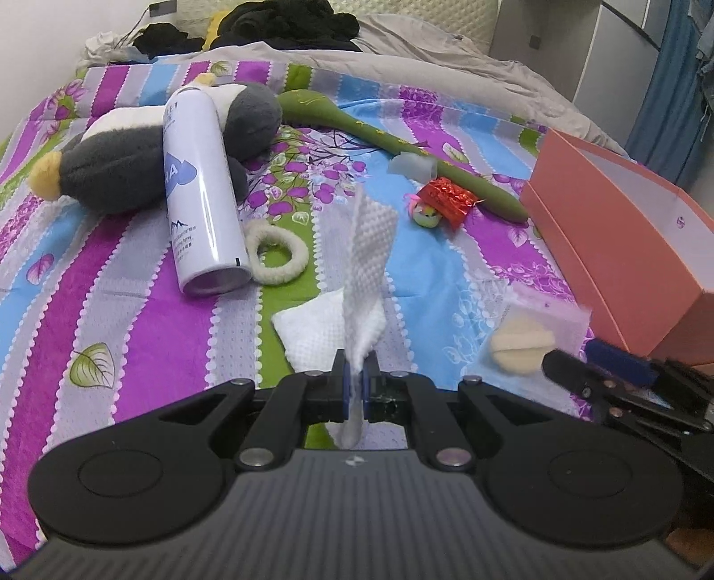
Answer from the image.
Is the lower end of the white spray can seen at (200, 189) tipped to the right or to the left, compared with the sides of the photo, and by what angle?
to the right by 8 deg
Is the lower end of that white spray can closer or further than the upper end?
closer
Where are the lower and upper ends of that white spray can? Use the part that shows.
(219, 293) and (191, 85)
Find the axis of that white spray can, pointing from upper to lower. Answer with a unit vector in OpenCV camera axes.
(0.34, 0.91, -0.22)
